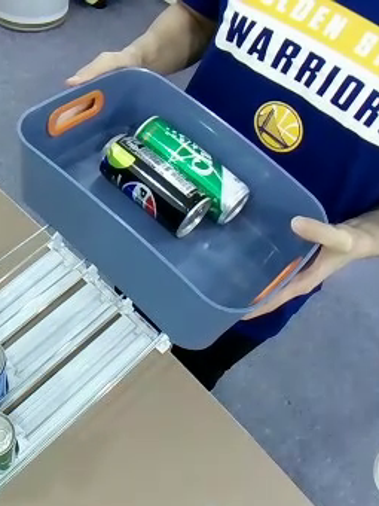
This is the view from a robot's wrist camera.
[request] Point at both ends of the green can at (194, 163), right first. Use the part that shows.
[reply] (243, 206) and (144, 122)
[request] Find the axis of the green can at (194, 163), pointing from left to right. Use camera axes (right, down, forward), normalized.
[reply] (0.73, 0.67, -0.09)
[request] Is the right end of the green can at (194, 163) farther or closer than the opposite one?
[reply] closer
